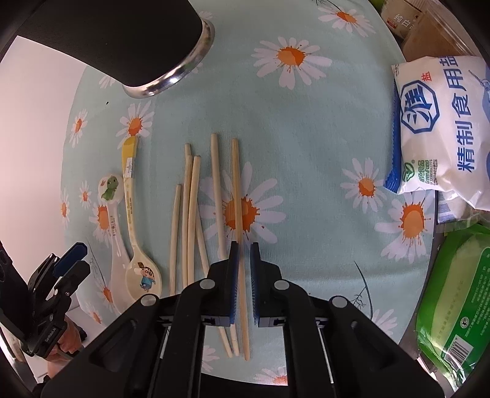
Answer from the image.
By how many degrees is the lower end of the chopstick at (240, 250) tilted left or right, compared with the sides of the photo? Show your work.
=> Ends: lower (246, 360); upper (234, 138)
Result: right by 3 degrees
